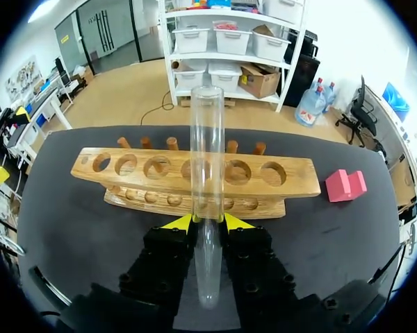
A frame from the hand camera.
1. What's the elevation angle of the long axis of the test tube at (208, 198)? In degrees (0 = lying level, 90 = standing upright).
27 degrees
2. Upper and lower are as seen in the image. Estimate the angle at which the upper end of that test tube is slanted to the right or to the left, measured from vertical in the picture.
0 degrees
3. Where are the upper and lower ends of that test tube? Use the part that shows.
(209, 86) and (209, 308)
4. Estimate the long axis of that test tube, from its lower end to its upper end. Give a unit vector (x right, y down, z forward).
[0.00, -1.00, 0.05]
